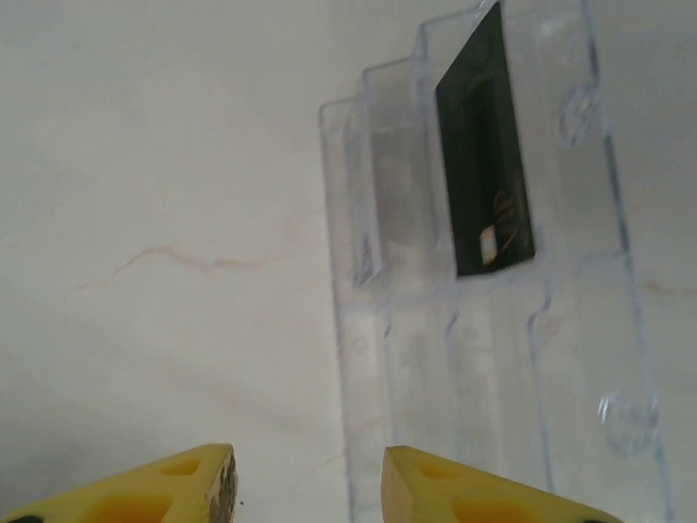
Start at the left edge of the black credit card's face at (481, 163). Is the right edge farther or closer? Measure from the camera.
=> closer
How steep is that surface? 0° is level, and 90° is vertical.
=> 71 deg
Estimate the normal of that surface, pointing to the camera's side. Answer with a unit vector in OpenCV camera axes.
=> [-0.98, 0.04, -0.18]
